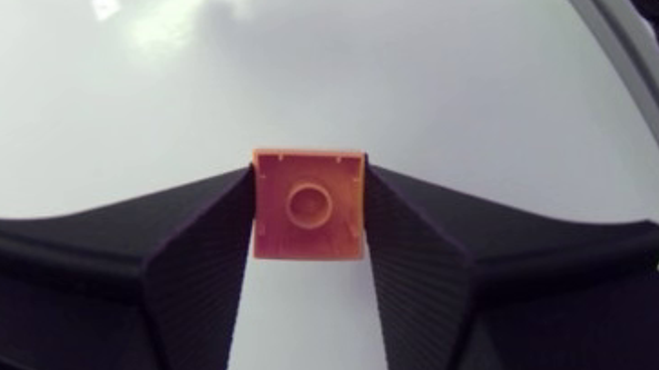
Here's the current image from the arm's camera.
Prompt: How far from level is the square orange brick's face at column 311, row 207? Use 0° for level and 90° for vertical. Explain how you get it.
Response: Normal (right, down, forward): [0.02, 0.19, -0.98]
Up: [-0.05, -0.05, -1.00]
Result: 14 degrees

